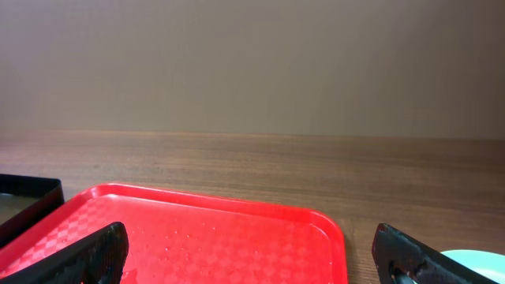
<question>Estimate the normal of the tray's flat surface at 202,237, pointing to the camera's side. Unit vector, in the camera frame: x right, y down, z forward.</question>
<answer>(-0.04, -0.90, -0.43)</answer>
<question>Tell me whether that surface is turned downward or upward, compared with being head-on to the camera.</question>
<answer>up</answer>
